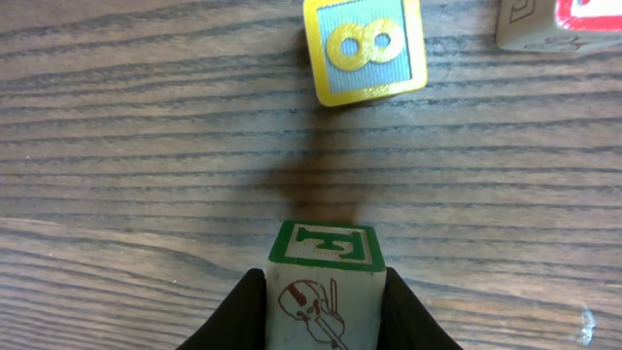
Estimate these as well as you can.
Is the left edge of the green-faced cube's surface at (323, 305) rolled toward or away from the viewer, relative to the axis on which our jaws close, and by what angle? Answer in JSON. {"direction": "away", "degrees": 3}
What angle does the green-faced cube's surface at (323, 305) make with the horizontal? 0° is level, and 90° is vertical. 5 degrees
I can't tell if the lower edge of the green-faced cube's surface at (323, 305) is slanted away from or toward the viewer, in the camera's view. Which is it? Away
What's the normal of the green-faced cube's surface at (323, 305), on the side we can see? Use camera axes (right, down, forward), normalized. [-0.06, 0.13, -0.99]
